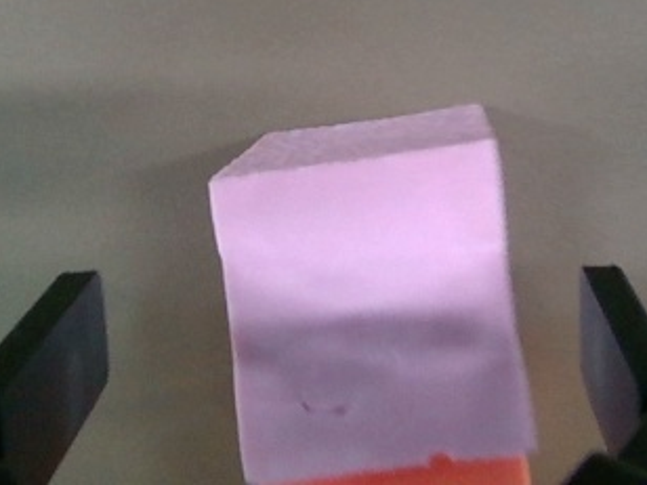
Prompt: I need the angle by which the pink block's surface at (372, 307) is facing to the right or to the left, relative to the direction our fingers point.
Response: 2° to the left

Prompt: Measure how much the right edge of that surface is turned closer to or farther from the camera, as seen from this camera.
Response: 4° closer to the camera

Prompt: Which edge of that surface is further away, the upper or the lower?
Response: the lower edge

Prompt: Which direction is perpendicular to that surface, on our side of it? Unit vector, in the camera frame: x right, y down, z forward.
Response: (-0.12, 0.30, -0.95)

